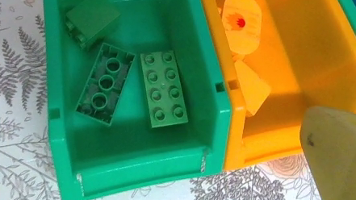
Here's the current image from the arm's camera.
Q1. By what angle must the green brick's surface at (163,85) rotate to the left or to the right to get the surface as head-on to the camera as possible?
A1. Turn it left by 10°.

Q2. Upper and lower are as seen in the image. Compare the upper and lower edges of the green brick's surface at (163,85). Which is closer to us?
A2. Lower.

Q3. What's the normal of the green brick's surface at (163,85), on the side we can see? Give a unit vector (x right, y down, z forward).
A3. (0.21, -0.17, -0.96)

